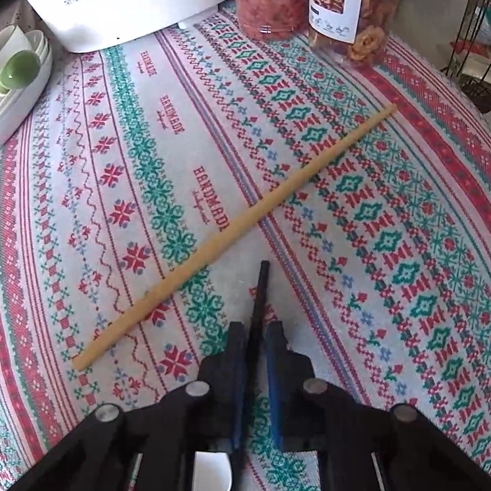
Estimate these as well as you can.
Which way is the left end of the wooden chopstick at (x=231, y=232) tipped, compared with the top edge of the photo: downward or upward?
downward
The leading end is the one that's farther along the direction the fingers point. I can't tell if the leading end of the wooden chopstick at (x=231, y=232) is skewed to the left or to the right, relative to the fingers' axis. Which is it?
to the right
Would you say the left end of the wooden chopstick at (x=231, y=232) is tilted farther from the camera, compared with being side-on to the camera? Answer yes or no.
no
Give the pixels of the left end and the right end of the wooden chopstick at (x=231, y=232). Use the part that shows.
(x=75, y=368) and (x=395, y=106)
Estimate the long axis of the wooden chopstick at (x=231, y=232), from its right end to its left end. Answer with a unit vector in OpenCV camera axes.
x=-0.77, y=0.64, z=-0.11
